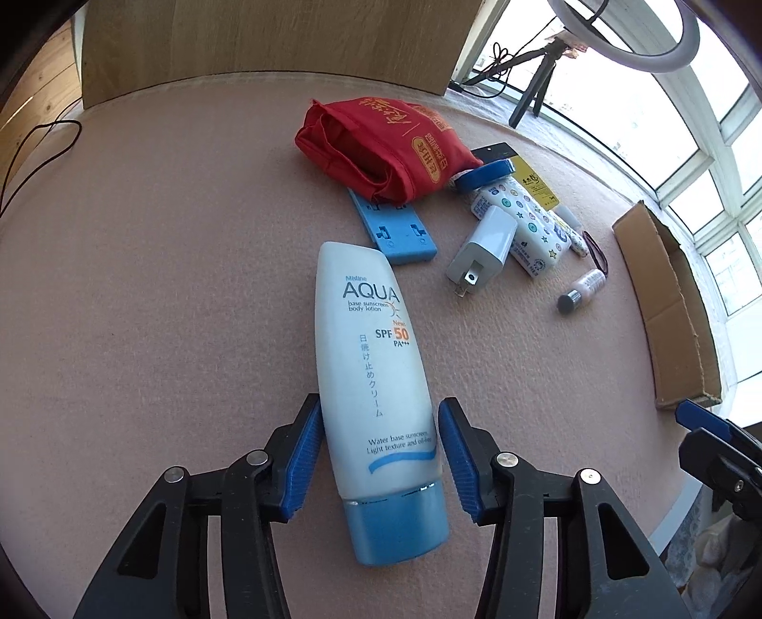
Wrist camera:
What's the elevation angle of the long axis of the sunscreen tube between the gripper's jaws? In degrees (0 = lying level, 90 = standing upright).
3 degrees
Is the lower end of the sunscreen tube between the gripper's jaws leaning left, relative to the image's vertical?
Nope
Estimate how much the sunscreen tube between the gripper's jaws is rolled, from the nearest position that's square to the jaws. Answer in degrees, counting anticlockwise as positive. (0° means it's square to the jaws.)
13
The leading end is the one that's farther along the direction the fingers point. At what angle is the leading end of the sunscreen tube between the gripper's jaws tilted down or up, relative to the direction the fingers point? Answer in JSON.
{"direction": "up", "degrees": 51}
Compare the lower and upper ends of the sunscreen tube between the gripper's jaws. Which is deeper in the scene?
Upper
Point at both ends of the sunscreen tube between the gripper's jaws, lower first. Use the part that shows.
(405, 561) and (349, 238)
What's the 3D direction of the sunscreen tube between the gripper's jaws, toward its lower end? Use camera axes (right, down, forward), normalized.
[0.17, 0.88, -0.44]
